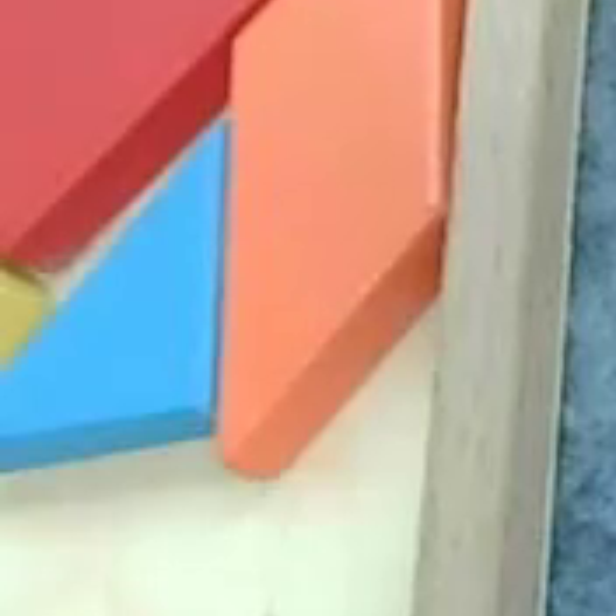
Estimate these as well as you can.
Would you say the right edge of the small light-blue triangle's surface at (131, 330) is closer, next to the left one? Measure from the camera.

yes

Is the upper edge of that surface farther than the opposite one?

yes

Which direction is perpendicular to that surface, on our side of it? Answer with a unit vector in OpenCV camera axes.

[-0.61, -0.29, -0.74]

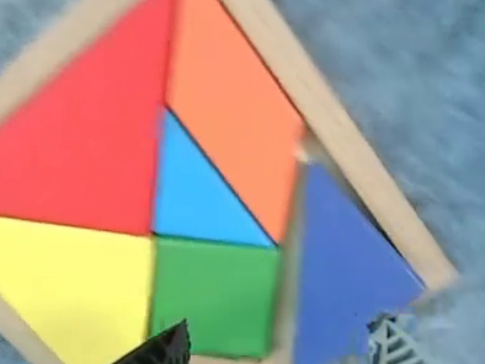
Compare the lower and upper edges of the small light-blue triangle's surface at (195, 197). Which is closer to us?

upper

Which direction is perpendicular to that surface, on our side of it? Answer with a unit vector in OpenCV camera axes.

[-0.05, 0.17, -0.98]

